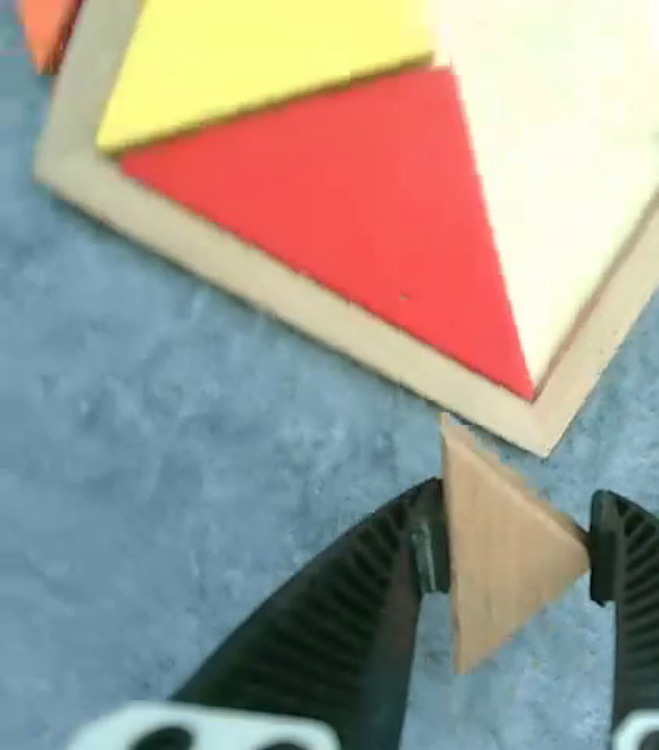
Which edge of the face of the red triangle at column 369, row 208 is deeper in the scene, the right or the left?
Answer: the left edge
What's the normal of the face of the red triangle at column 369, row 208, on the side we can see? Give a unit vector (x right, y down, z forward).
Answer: x=-0.24, y=0.32, z=-0.92
